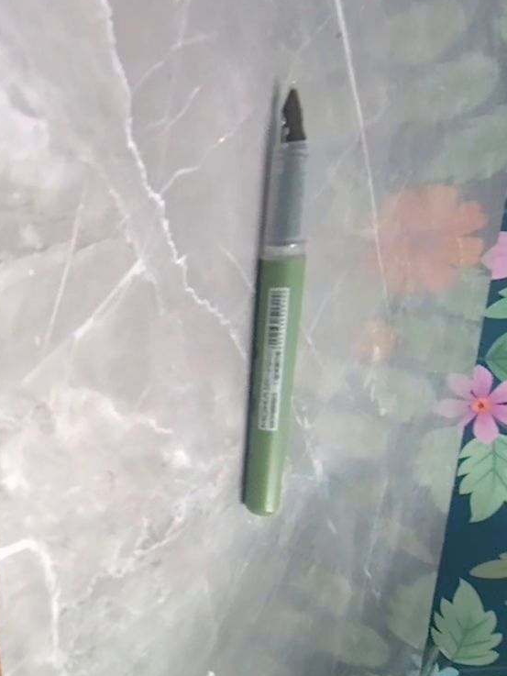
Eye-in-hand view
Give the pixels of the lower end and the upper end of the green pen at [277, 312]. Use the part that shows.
[261, 514] and [295, 88]
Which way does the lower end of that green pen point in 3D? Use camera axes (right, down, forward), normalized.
x=-0.04, y=0.98, z=0.17
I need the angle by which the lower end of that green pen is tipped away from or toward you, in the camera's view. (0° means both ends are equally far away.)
9 deg away from me
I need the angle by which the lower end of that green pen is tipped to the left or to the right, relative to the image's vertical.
5 deg to the left
